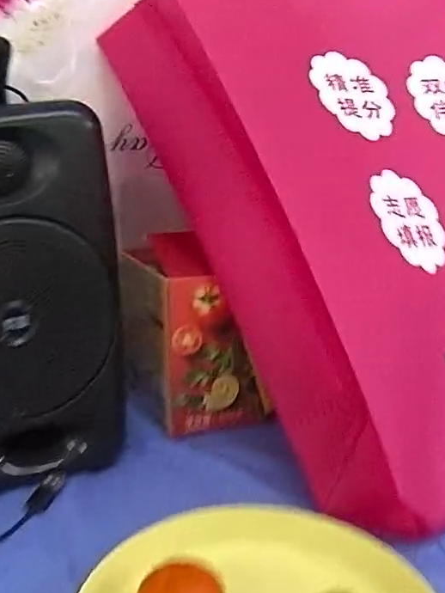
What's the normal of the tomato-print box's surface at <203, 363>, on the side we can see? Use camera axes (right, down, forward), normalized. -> x=0.35, y=0.24, z=-0.91
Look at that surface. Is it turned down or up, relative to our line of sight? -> Down.
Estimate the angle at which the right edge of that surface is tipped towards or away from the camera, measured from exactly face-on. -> Away by 20°.
